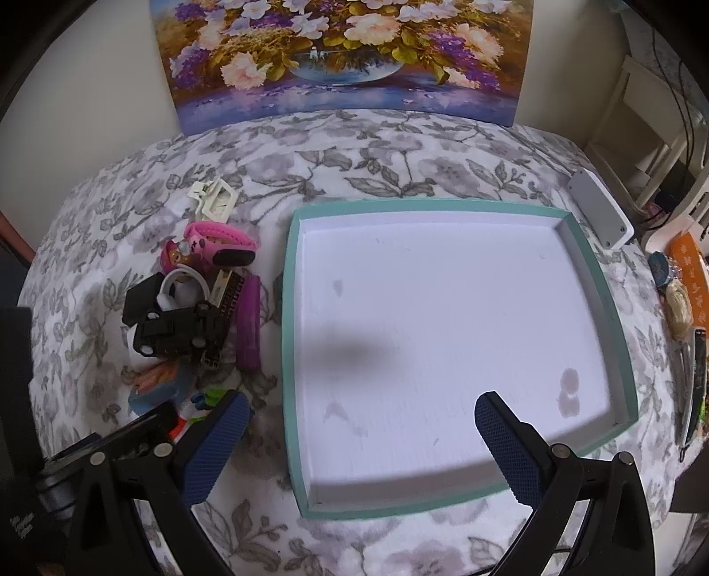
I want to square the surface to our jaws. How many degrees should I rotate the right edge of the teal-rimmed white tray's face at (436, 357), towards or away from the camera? Turn it away from the camera by 1 degree
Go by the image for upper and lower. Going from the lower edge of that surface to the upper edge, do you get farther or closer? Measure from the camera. Farther
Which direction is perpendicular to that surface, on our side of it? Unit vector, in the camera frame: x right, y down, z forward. (-0.04, -0.46, -0.89)
